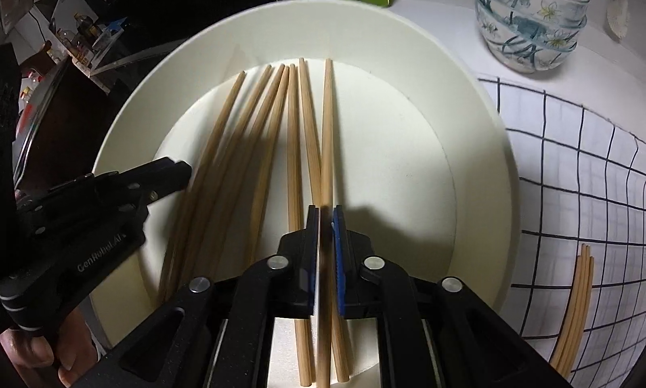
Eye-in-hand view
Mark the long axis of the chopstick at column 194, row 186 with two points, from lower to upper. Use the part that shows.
column 161, row 306 and column 246, row 72
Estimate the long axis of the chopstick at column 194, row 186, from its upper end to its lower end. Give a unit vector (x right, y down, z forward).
(-0.25, 0.94, -0.23)
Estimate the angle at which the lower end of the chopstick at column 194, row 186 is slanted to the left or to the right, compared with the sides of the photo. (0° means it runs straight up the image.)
20 degrees left.
